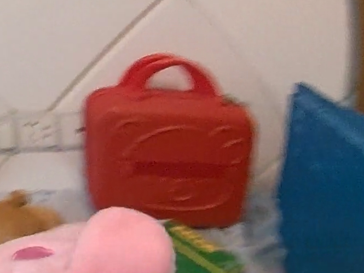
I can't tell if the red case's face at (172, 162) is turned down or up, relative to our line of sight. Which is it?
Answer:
Down.
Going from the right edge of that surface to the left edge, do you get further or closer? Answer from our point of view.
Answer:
Closer.
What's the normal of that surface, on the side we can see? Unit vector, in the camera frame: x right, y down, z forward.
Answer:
x=0.25, y=0.29, z=-0.92
